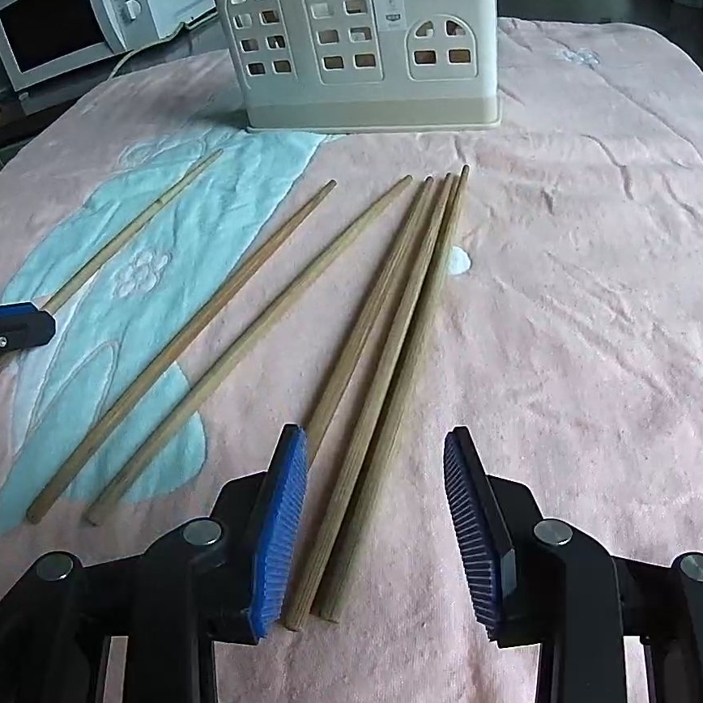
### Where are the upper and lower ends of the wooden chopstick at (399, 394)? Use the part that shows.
(466, 165) and (325, 619)

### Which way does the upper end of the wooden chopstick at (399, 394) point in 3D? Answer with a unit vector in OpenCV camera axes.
(0.31, -0.78, 0.55)

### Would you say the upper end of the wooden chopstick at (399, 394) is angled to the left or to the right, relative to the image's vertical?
to the right

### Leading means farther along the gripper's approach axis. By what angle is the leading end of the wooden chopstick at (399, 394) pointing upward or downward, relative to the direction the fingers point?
35 degrees upward

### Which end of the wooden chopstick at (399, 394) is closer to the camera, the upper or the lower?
the lower end

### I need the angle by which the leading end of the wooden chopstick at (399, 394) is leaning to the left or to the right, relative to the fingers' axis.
20 degrees to the right

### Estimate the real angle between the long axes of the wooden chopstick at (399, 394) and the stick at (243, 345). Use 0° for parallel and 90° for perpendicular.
17 degrees

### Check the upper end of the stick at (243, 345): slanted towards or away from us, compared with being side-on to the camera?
away from us

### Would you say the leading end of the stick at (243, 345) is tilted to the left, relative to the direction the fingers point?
no

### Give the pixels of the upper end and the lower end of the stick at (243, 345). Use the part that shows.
(409, 176) and (87, 520)

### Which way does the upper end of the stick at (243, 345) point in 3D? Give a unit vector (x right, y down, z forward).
(0.57, -0.70, 0.44)

